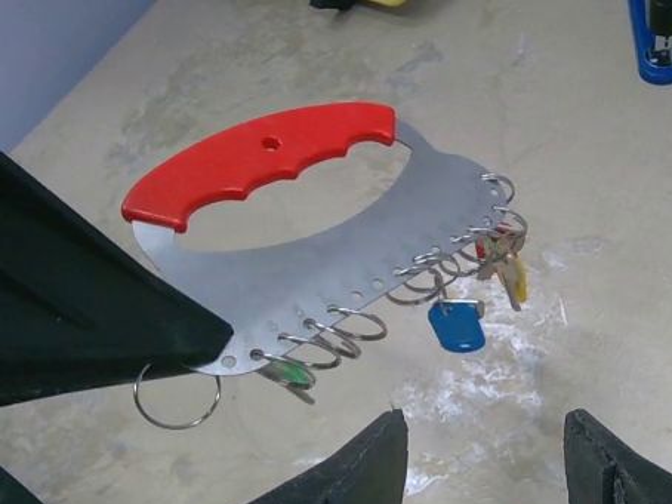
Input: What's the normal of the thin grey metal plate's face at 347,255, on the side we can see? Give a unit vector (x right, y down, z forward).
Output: (0.07, -0.63, -0.78)
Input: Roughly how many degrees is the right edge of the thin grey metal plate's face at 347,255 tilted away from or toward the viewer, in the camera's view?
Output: 6° away from the viewer
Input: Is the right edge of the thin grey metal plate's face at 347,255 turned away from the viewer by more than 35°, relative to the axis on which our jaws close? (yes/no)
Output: No
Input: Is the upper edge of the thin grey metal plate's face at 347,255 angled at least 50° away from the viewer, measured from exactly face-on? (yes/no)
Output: No
